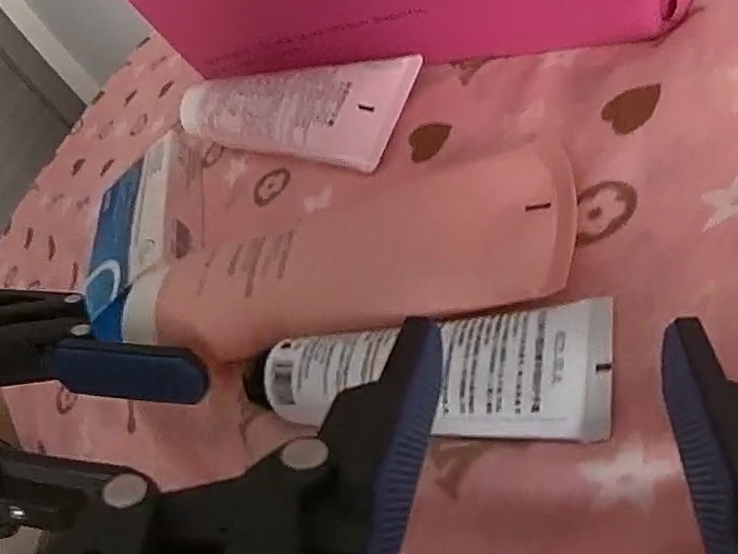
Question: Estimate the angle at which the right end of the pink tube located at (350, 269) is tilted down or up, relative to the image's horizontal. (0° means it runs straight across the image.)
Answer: 15° up

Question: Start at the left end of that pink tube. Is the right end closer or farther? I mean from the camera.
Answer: closer

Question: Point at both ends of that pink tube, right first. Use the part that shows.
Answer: (581, 203) and (122, 330)

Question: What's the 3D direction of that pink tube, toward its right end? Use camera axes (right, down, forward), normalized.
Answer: [0.89, -0.25, -0.38]

